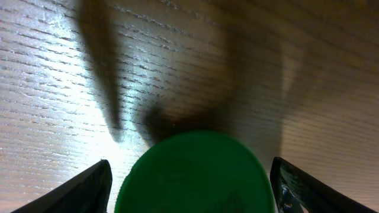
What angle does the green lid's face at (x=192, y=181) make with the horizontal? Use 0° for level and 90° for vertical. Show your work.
Normal (right, down, forward): (0.03, -0.35, -0.94)
Up: (0.13, 0.65, -0.75)
Result: 61 deg
